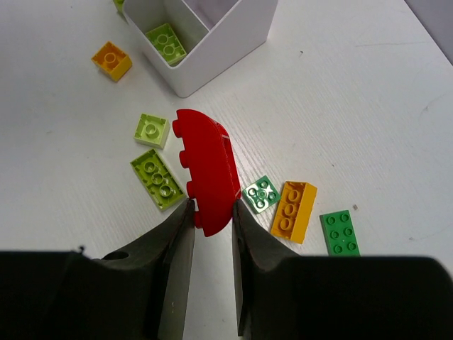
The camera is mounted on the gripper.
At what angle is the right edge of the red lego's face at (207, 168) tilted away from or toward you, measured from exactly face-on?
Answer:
8° toward me.
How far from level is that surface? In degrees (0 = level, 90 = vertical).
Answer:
11°.
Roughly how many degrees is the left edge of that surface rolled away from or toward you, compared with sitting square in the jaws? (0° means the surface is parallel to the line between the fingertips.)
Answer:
4° away from me.
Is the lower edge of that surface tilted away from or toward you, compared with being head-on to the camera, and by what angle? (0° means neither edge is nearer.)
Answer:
1° toward me.
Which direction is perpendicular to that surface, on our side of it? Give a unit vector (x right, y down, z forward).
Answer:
x=-0.07, y=-0.02, z=-1.00
